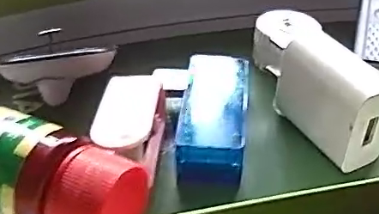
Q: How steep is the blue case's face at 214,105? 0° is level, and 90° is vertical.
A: 2°.
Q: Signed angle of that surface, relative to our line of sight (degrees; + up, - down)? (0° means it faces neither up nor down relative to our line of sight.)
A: 50
